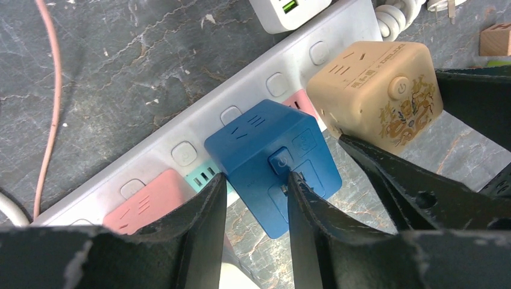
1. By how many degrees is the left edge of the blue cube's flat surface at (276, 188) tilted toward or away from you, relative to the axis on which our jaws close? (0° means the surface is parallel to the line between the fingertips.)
Toward me by 21 degrees
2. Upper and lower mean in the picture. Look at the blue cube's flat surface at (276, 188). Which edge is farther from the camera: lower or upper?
The lower edge
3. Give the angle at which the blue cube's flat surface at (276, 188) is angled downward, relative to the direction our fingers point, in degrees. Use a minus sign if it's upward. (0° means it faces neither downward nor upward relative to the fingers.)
-32
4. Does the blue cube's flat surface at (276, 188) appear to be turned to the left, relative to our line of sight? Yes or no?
No
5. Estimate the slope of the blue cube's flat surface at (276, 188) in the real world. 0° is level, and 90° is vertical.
2 degrees
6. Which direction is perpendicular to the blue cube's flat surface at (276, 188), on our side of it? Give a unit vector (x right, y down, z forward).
(0.35, 0.29, -0.89)
